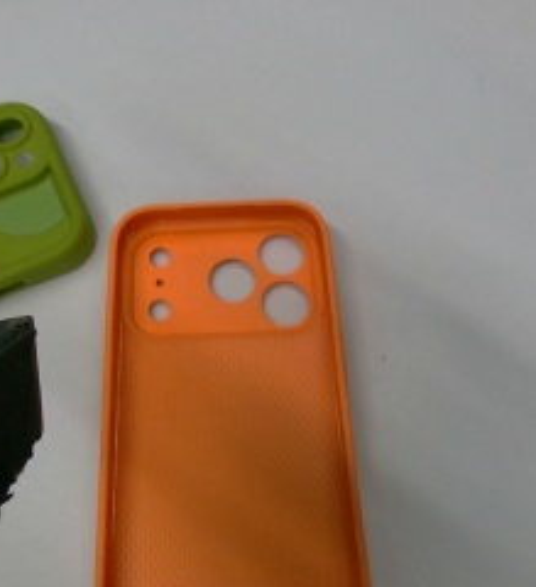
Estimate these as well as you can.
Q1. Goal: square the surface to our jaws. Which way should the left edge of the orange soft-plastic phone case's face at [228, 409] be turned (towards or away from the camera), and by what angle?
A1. Turn it 2 degrees towards the camera

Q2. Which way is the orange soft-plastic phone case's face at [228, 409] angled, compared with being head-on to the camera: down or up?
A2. Up

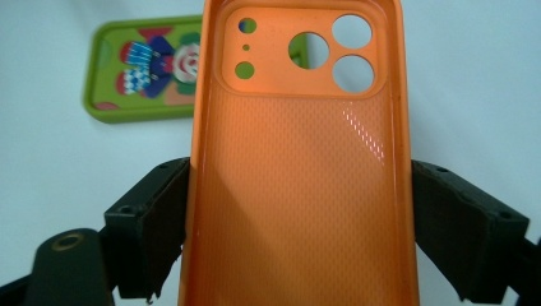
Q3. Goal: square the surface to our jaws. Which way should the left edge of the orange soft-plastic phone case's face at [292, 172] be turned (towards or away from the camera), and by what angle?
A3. 0 degrees

